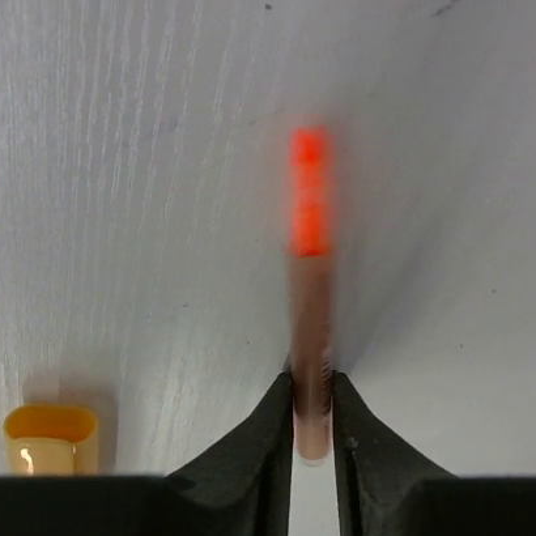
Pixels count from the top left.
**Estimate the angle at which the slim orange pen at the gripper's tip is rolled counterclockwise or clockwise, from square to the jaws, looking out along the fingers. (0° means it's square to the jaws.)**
CW by 1 deg.

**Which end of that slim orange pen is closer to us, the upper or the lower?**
Upper.

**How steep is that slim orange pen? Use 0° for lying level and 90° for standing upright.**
6 deg.

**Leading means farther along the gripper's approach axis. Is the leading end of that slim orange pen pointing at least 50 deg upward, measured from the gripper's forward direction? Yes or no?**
Yes.

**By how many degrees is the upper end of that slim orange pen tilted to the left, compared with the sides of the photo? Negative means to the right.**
0

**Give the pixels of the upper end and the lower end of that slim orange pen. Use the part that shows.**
<310, 127> and <310, 463>

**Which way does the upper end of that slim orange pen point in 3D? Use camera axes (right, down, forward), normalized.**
(-0.04, -0.88, -0.48)

